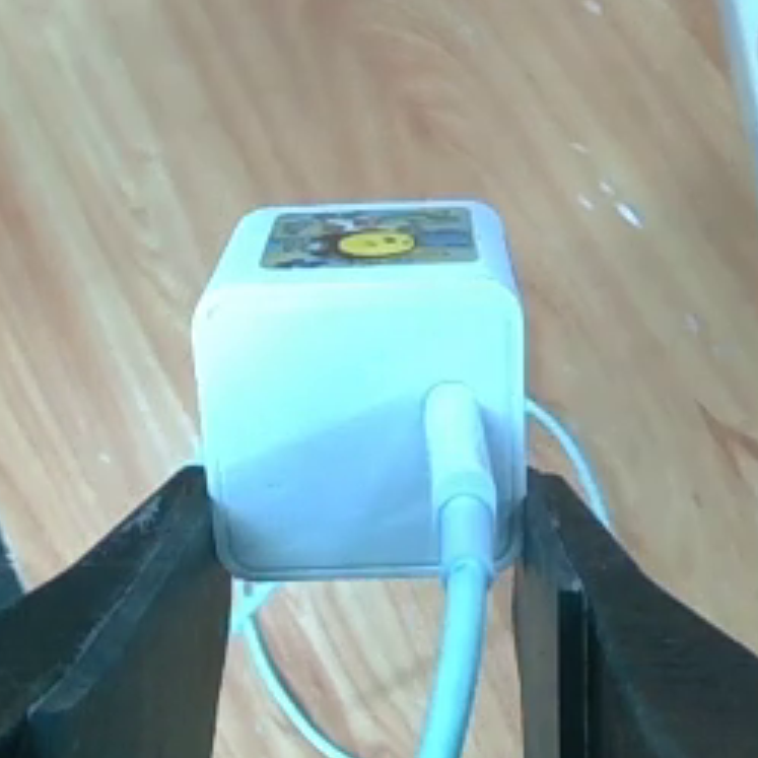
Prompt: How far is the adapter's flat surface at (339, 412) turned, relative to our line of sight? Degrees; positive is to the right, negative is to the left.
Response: -4

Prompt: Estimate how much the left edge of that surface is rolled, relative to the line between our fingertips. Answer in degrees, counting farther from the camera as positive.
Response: 0

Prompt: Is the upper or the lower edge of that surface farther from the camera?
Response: lower

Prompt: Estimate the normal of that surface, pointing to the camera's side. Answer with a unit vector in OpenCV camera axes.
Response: (-0.03, 0.34, -0.94)

